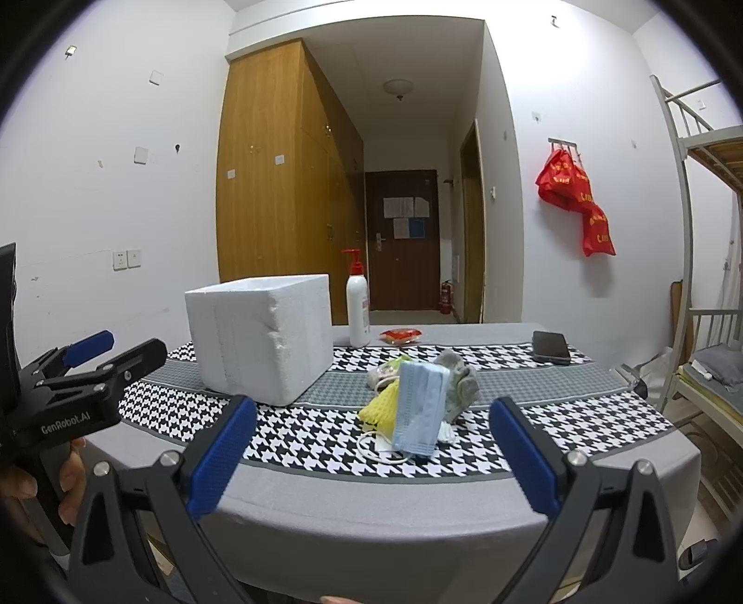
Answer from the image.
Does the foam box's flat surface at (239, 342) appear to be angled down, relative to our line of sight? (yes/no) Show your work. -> Normal (right, down, forward): x=-0.26, y=0.18, z=-0.95
Result: Yes.
